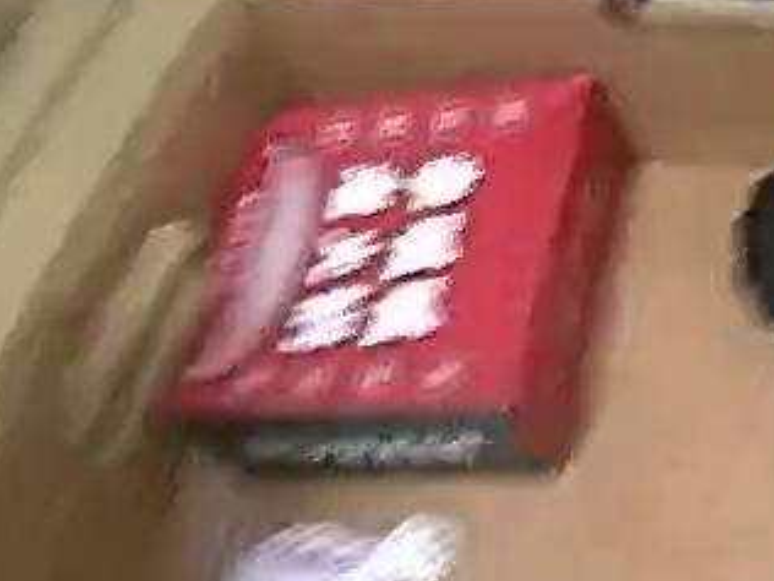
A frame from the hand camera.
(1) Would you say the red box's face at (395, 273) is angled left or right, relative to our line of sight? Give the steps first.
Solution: Normal (right, down, forward): [-0.41, -0.55, -0.72]
Result: Left.
